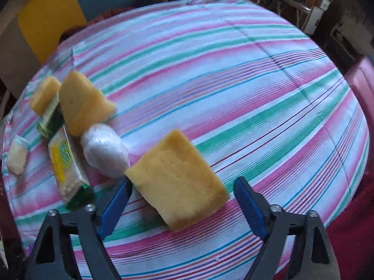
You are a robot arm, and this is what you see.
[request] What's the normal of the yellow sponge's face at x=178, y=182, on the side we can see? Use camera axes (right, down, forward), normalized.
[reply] [0.03, -0.33, -0.94]
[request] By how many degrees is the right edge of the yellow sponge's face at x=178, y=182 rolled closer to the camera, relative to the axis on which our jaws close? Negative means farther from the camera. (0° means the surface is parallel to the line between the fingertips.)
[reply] 0
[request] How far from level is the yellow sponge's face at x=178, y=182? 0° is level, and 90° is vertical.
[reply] 5 deg.
